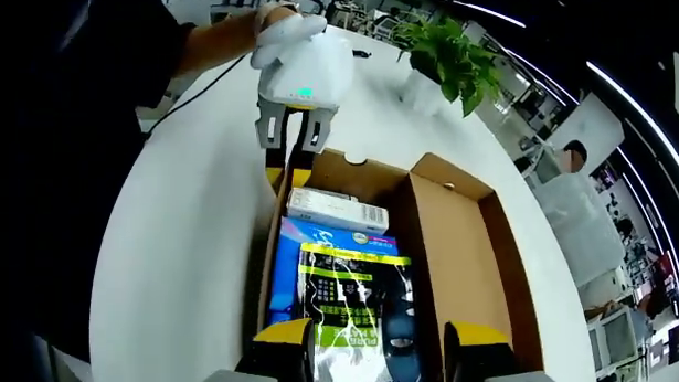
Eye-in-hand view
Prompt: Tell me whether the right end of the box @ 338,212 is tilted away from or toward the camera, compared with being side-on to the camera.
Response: away from the camera

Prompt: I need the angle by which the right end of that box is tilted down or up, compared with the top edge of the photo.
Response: down by 13 degrees

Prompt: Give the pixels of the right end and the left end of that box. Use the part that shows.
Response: 388,223 and 288,200

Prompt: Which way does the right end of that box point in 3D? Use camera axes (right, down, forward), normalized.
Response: [0.95, 0.24, 0.18]

